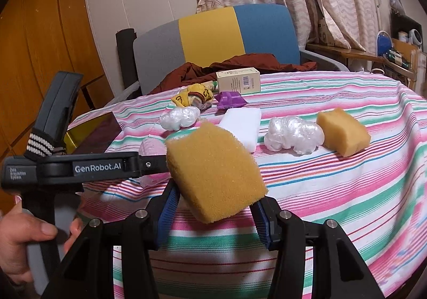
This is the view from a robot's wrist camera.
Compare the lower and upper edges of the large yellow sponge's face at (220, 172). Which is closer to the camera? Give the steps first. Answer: Normal (right, down, forward): [0.07, -0.40, -0.91]
Result: The lower edge
